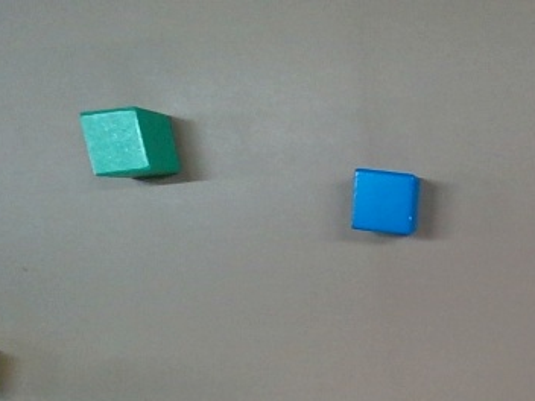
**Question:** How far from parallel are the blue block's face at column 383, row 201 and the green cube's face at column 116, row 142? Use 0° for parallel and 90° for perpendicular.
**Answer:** 1 deg

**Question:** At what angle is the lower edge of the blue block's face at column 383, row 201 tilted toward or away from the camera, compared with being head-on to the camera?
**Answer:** 3 deg toward

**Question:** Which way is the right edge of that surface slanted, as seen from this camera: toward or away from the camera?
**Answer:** toward

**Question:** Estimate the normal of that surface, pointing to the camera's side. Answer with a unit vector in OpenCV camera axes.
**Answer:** x=-0.36, y=-0.04, z=-0.93

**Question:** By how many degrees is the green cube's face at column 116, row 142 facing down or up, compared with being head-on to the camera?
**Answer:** 5 deg up

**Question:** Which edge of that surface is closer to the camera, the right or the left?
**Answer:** right

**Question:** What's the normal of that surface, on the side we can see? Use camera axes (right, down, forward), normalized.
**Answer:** x=-0.37, y=-0.02, z=-0.93

